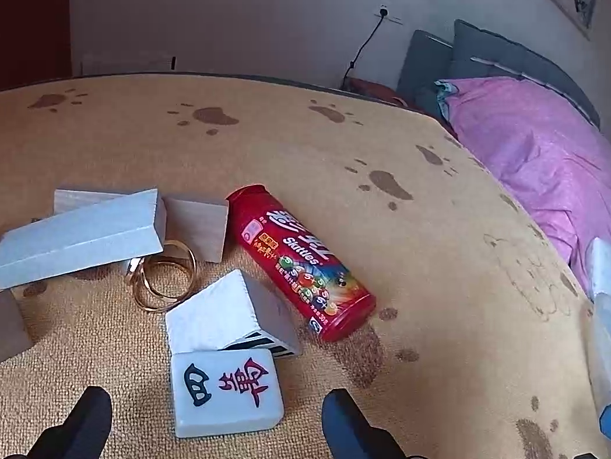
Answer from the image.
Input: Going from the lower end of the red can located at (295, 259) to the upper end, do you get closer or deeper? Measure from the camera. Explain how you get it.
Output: Ends: upper (232, 192); lower (356, 328)
Axis, lower to upper (right, down, forward): x=-0.64, y=-0.64, z=0.43
Result: Deeper.
